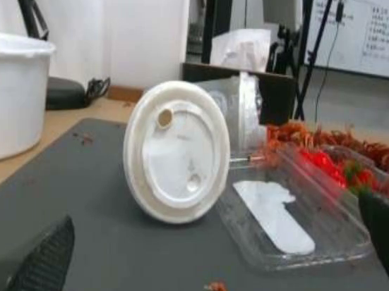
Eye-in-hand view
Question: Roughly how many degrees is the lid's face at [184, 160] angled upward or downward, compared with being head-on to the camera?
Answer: Down by 4°

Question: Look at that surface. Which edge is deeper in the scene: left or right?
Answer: Right

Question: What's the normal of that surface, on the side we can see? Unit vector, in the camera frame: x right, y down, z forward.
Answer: (0.26, 0.04, -0.97)

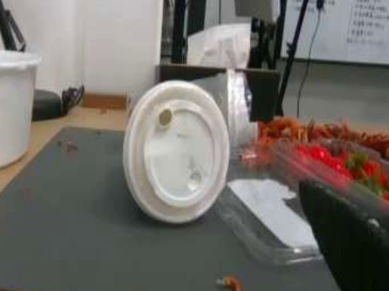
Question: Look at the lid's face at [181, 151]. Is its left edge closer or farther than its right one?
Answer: Closer

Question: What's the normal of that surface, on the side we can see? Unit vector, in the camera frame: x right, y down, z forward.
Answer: (0.34, 0.03, -0.94)

